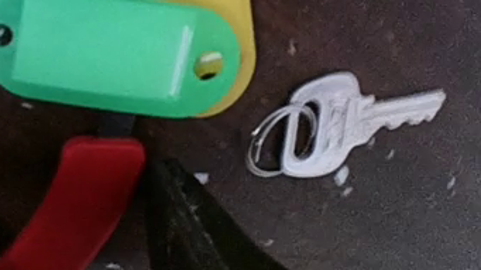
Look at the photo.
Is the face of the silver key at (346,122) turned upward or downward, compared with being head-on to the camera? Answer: downward
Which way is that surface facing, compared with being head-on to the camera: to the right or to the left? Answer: to the right
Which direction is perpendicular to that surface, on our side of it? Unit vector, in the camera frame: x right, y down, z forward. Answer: (0.39, 0.39, -0.84)
